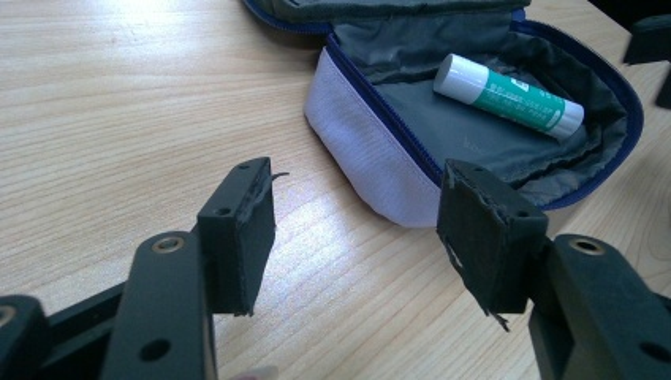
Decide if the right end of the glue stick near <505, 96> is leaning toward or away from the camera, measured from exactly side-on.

Away from the camera.

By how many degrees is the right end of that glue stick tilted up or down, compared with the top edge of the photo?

Down by 22°.

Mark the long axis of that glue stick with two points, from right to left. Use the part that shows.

<579, 127> and <439, 69>

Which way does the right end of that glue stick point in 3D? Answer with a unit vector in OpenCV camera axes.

[0.94, 0.33, 0.11]

